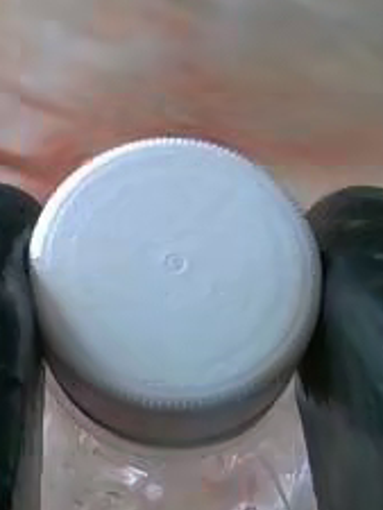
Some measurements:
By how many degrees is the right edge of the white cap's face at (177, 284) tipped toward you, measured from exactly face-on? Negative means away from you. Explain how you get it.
Normal (right, down, forward): x=0.05, y=-0.50, z=-0.86
Result: -3
